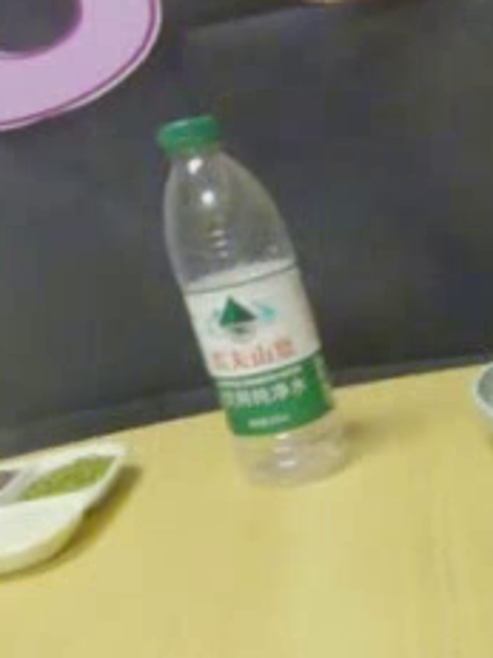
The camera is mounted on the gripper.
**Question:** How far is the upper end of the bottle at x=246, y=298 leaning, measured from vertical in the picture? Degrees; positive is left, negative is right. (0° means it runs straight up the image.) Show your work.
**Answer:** Ends: upper x=183, y=119; lower x=305, y=480
Result: 19

